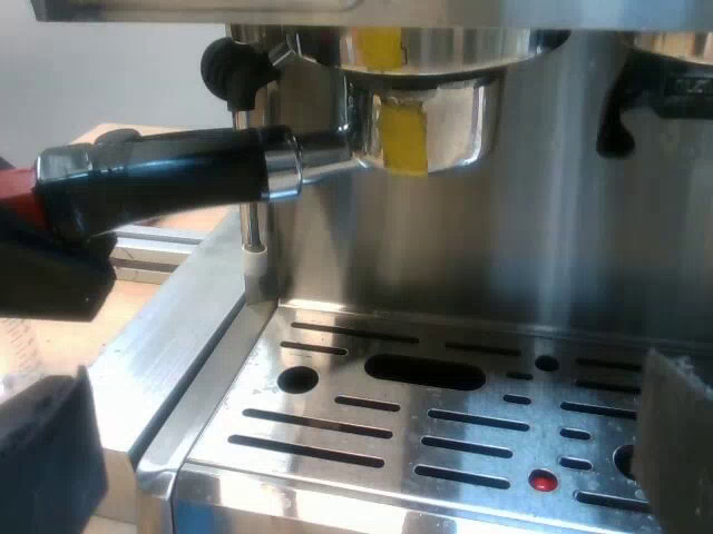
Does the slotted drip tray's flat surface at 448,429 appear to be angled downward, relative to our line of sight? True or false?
false
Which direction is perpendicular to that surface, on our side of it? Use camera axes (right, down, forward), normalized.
x=-0.05, y=-0.85, z=-0.53
